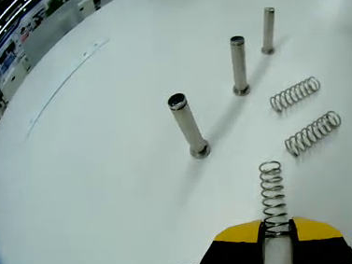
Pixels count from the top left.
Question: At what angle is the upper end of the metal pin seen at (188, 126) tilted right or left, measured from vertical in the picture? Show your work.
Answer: Ends: upper (174, 94); lower (204, 157)
Result: 26° left

